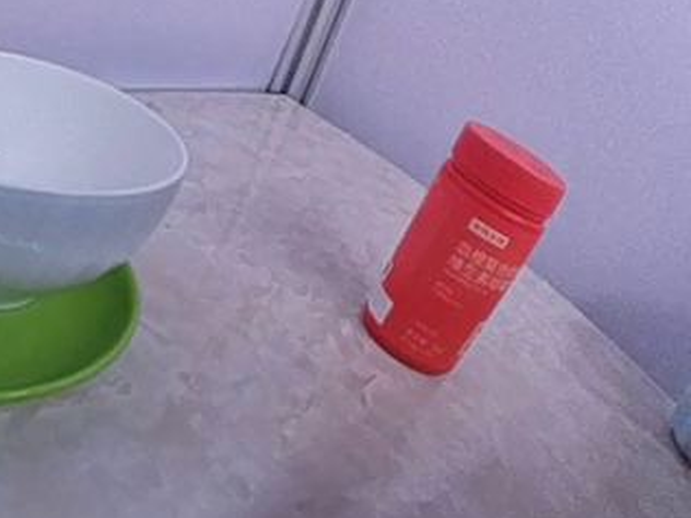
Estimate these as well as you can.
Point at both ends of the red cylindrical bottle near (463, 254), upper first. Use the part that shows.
(521, 146) and (401, 360)
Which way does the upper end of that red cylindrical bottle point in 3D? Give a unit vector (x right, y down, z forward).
(0.44, -0.83, -0.34)
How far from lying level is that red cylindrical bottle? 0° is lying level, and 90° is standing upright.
88 degrees
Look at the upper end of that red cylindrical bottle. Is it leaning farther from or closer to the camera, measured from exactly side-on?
closer to the camera
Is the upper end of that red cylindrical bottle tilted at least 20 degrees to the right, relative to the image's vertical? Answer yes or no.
yes
